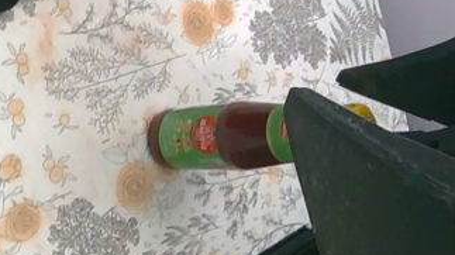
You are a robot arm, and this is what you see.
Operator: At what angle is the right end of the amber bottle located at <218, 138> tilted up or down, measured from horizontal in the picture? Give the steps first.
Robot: Ends: right <290, 135>; left <148, 140>
Result: Up by 2 deg
